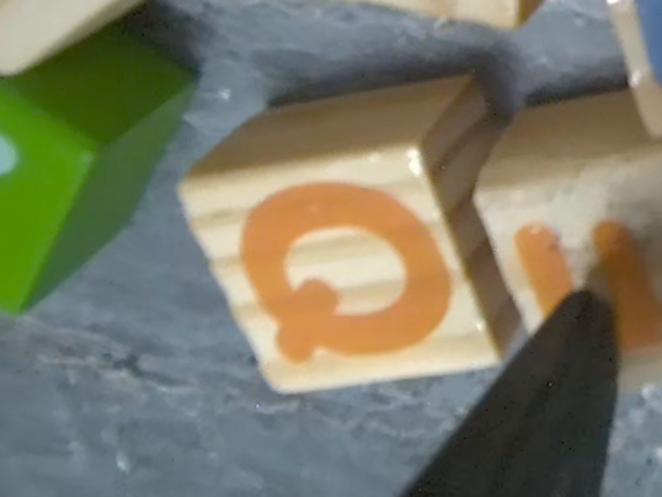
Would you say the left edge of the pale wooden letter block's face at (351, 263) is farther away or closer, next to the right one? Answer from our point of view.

Farther away

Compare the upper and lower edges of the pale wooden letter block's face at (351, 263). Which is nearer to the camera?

The upper edge

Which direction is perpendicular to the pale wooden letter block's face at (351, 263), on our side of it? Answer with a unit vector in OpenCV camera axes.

x=-0.49, y=0.60, z=-0.63

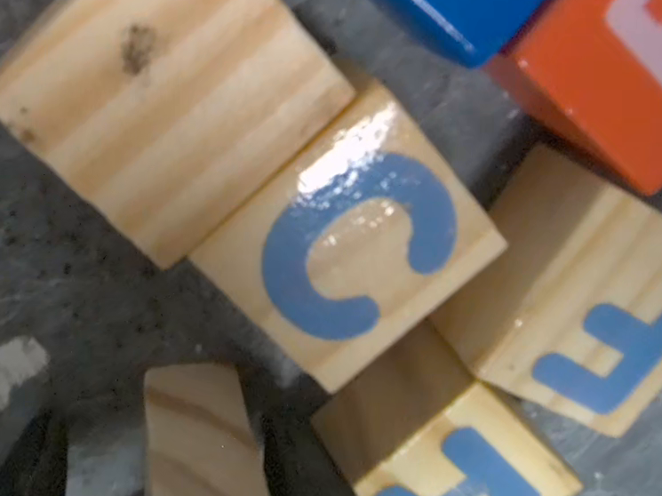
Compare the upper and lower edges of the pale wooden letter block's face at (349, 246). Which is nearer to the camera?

The upper edge

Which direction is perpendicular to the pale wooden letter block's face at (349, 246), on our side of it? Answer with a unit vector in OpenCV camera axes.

x=0.33, y=0.50, z=-0.80

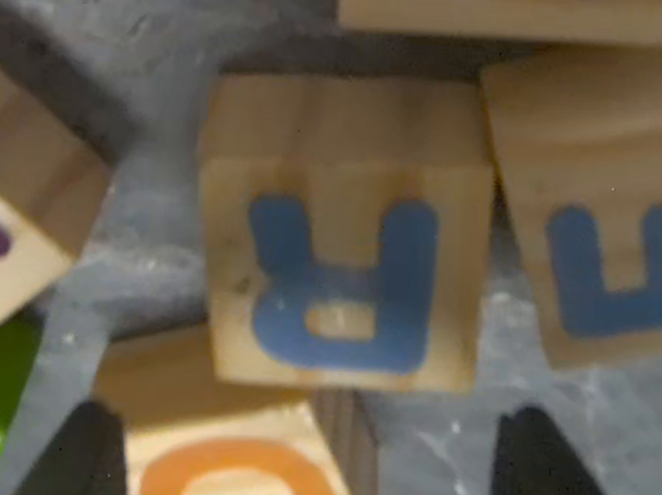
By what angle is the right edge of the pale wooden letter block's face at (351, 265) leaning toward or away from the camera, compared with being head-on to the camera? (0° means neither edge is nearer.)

1 deg toward the camera

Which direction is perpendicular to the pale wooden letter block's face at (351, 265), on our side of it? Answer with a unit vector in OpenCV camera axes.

x=-0.03, y=0.69, z=-0.72

